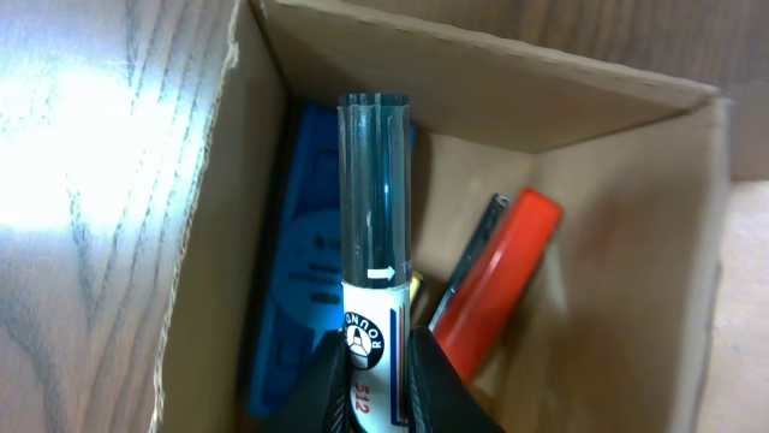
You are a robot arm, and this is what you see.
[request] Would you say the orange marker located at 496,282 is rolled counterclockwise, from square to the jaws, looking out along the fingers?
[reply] no
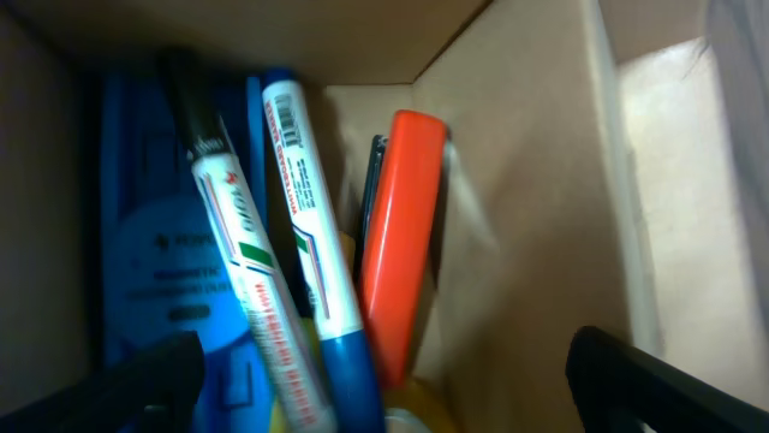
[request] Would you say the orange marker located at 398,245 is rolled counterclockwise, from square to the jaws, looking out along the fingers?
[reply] no
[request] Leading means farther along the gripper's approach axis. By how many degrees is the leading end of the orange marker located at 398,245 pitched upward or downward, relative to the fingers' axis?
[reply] upward by 62°
